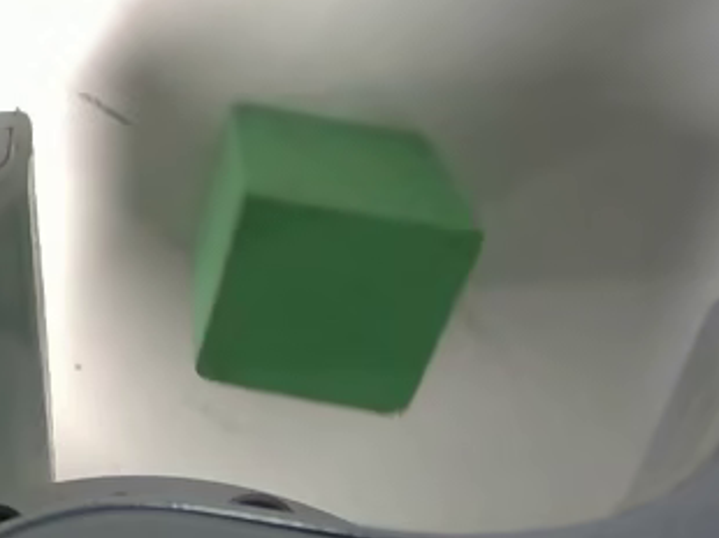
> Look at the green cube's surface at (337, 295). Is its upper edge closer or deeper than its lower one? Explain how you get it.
Normal (right, down, forward): x=0.16, y=0.52, z=-0.84
Result: Closer
